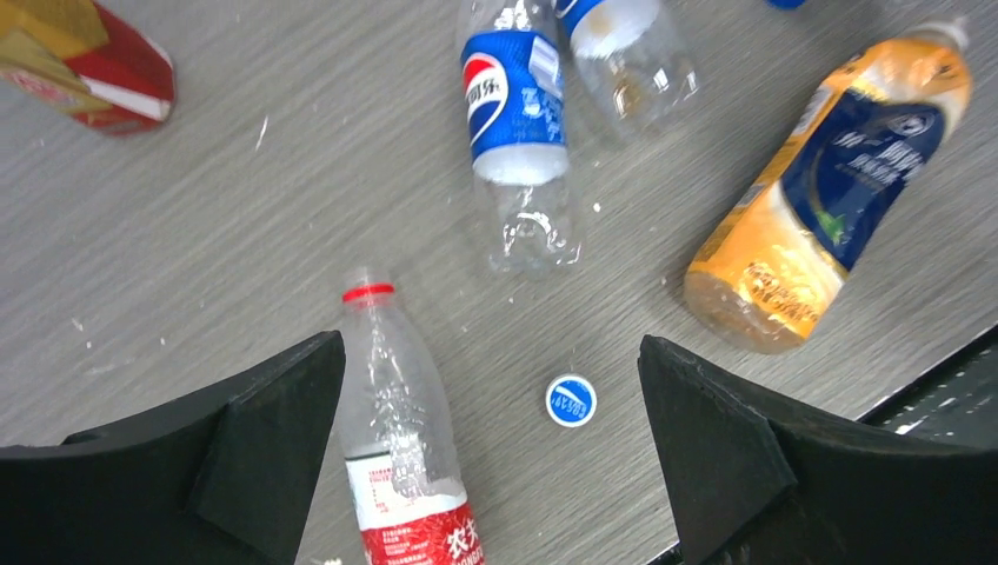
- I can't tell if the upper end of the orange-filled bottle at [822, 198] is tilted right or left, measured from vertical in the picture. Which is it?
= Right
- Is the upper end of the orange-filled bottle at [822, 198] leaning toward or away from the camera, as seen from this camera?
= Away
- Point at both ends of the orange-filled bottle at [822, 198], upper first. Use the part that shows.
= [954, 17] and [723, 336]
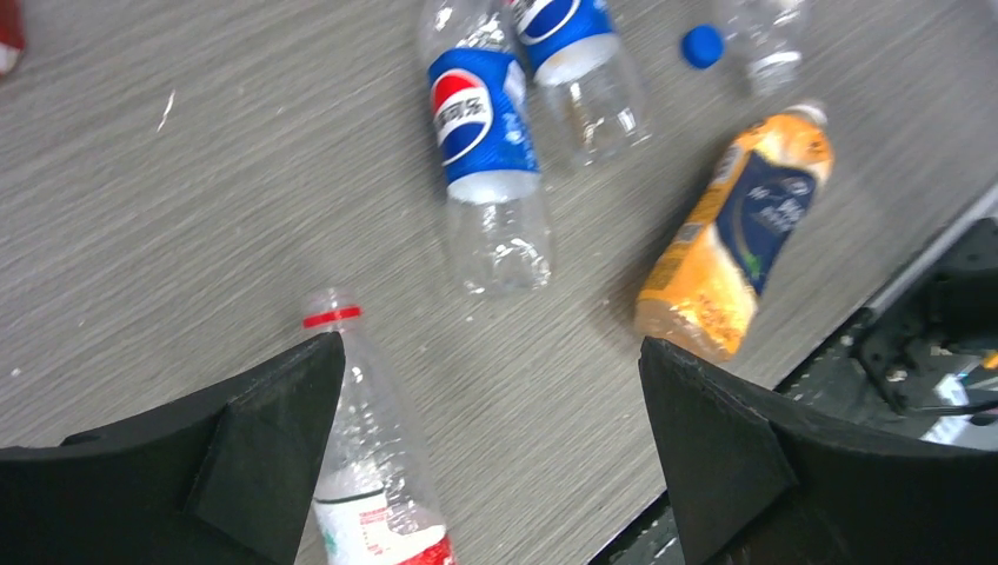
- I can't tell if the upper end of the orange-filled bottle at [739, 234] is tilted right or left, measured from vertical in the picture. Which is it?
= Right
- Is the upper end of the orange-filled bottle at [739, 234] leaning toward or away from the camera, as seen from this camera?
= Away
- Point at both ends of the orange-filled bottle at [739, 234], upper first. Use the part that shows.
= [813, 100] and [673, 351]
